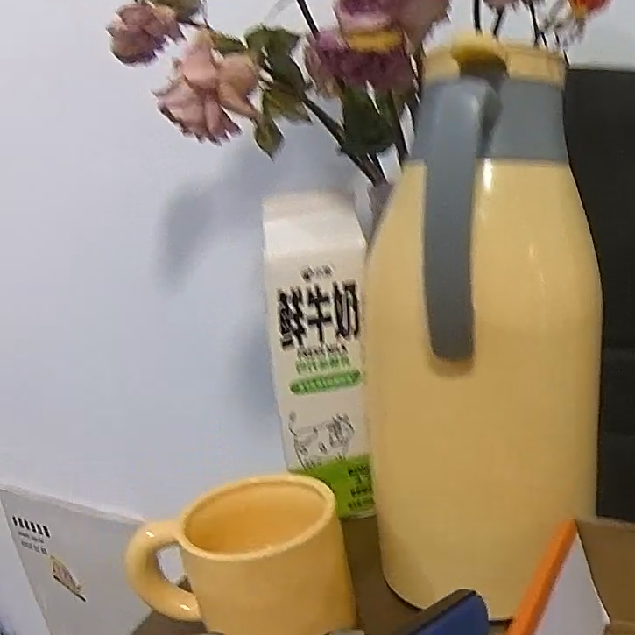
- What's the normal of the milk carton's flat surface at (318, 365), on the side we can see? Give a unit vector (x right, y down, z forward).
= [0.06, 0.16, -0.98]
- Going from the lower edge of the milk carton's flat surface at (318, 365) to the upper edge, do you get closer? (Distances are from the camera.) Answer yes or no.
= yes
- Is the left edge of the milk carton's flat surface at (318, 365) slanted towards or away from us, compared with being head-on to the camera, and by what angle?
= 4 degrees towards
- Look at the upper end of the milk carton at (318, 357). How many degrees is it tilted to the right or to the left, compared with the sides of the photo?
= 6 degrees left
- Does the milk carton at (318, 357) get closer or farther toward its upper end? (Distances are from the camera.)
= closer
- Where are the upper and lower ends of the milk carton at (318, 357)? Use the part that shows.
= (309, 190) and (343, 522)
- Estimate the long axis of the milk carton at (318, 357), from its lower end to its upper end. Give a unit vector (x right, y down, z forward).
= [-0.10, -0.98, -0.15]
